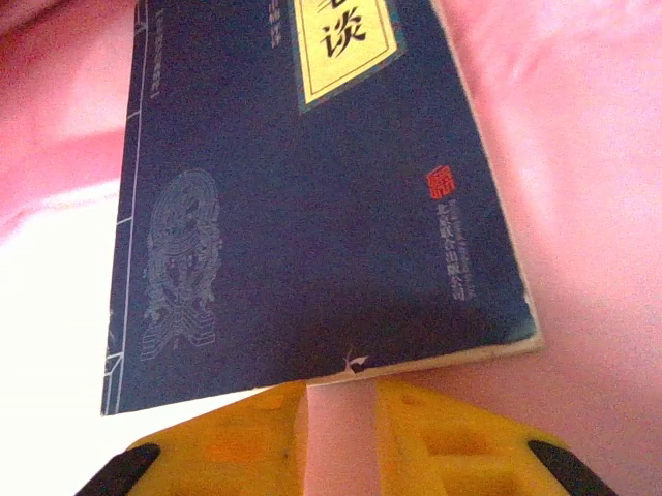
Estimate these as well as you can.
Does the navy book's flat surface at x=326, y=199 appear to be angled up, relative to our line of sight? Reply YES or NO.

YES

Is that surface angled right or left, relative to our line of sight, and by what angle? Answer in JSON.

{"direction": "left", "degrees": 30}

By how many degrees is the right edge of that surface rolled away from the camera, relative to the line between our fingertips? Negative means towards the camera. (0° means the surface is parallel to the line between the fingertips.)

-26

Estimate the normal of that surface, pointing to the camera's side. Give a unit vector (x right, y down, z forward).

[-0.45, -0.26, -0.85]

